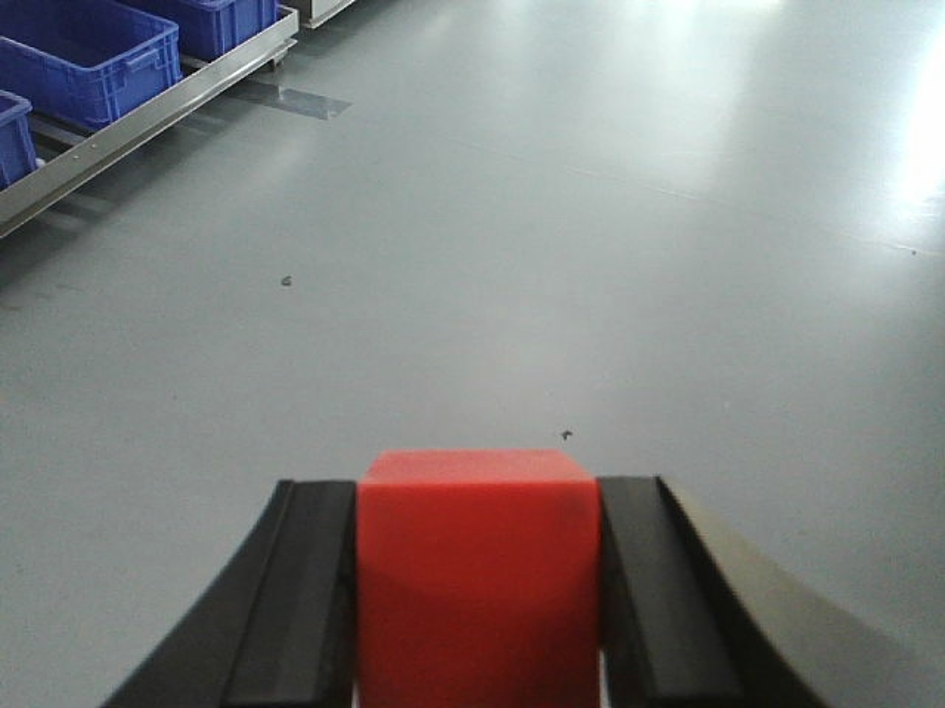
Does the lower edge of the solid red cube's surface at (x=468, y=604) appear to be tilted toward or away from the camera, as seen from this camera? away
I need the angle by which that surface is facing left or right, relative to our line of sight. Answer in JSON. {"direction": "right", "degrees": 1}
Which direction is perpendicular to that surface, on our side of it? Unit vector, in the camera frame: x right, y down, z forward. x=0.03, y=0.17, z=-0.98
